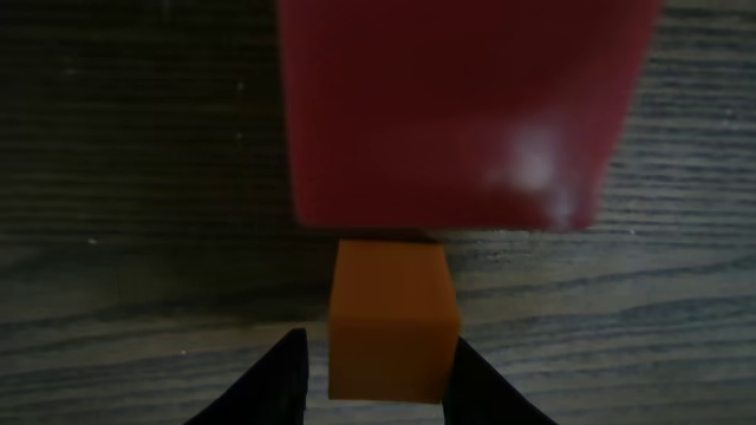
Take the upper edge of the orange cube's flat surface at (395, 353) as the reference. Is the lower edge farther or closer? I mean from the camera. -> Farther.
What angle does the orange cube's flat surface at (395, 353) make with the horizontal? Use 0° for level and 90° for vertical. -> 6 deg.
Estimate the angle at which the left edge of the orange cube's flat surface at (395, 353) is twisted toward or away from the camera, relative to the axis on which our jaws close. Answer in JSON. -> {"direction": "toward", "degrees": 3}
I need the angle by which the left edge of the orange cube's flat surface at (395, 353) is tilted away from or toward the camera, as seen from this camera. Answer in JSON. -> {"direction": "toward", "degrees": 3}
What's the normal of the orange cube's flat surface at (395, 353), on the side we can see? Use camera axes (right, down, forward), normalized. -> [0.01, 0.37, -0.93]
